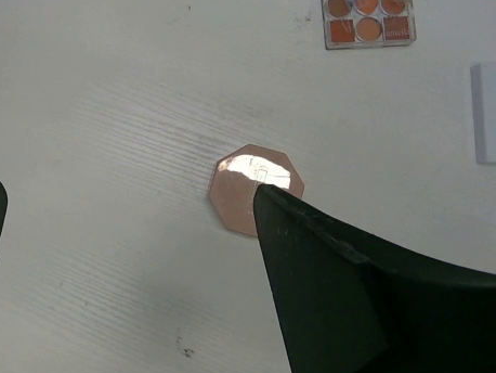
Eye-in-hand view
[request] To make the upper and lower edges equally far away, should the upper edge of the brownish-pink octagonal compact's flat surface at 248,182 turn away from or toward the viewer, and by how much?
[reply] turn it toward the viewer by 3°
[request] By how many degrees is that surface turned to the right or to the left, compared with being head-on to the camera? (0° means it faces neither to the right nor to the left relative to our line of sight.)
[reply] to the right by 8°
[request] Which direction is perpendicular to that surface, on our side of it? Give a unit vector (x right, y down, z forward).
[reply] [0.14, -0.04, -0.99]
